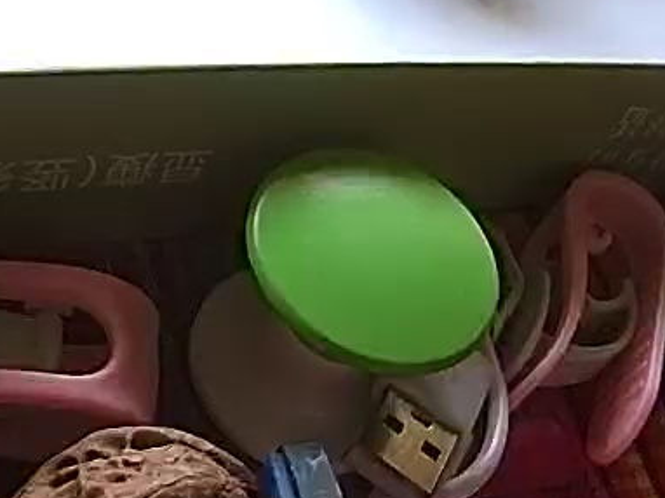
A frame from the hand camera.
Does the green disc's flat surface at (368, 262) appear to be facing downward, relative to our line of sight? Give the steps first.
Normal (right, down, forward): (0.34, -0.59, -0.74)
Result: No

